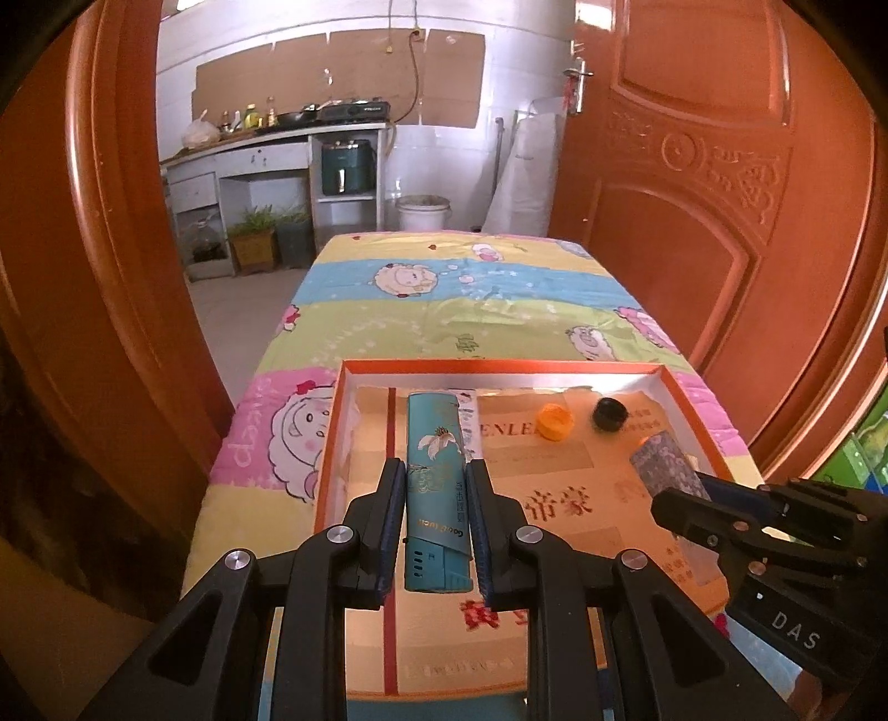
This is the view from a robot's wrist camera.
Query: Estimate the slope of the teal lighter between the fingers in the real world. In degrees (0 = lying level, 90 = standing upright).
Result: 12 degrees
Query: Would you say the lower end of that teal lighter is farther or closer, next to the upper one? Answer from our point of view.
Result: Closer
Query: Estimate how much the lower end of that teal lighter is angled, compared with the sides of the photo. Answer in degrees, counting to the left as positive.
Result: -2
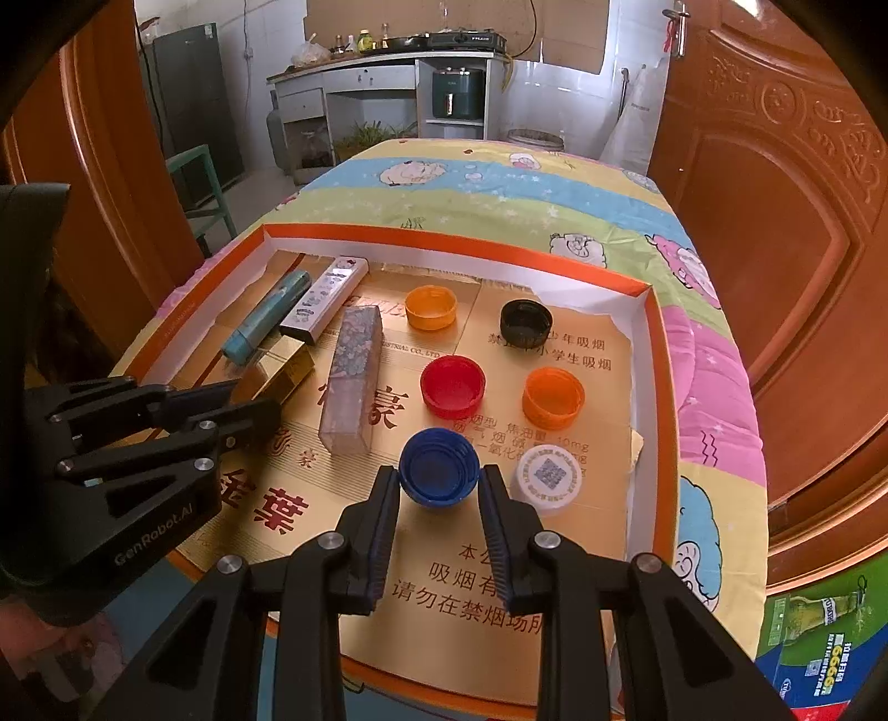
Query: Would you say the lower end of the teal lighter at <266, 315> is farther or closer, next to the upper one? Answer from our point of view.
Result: Closer
